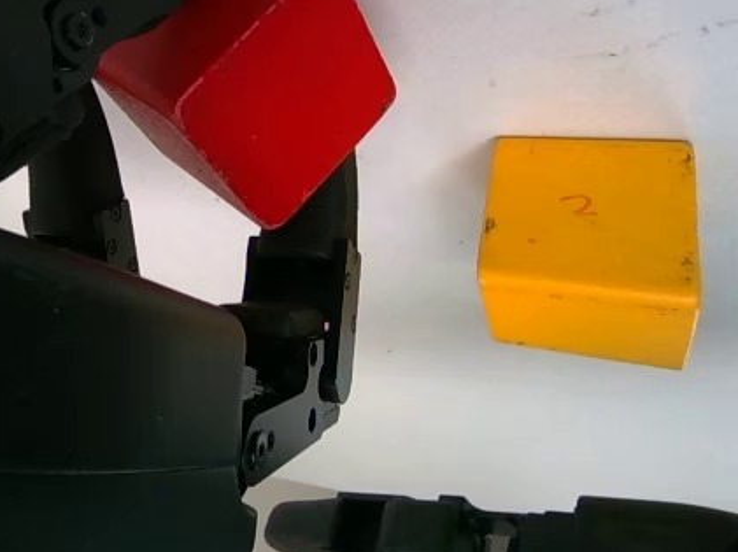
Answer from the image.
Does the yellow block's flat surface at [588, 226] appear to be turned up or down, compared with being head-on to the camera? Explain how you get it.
Normal (right, down, forward): (-0.20, -0.46, -0.86)
Result: up
